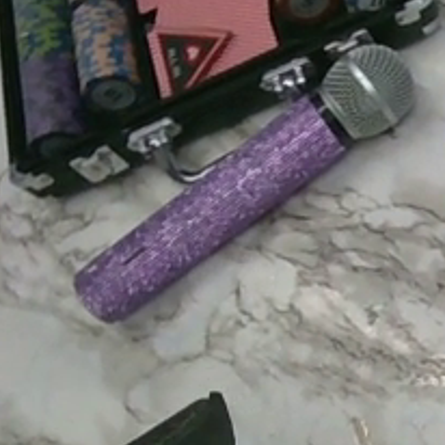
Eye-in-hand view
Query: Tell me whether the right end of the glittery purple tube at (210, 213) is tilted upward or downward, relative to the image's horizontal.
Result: up
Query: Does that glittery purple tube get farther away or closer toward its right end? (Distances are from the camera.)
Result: closer
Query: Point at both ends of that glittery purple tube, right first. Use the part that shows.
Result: (328, 123) and (87, 308)
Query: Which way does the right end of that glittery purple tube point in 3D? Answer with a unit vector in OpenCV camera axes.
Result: (0.77, -0.61, -0.21)
